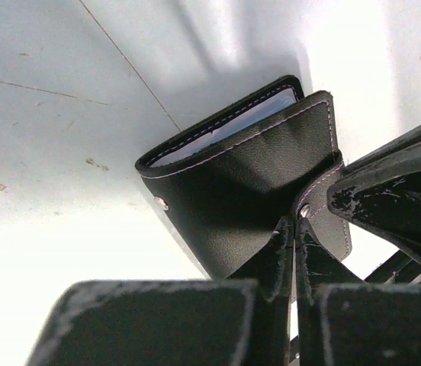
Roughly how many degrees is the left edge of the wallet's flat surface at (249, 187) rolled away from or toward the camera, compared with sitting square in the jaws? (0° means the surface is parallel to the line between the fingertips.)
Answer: toward by 33 deg
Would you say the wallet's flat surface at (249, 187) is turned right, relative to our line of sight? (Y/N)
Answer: Y
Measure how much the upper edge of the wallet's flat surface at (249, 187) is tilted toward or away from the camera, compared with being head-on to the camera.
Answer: toward by 27 deg
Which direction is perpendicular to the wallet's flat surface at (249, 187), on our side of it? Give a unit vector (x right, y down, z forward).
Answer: [0.33, 0.40, -0.85]
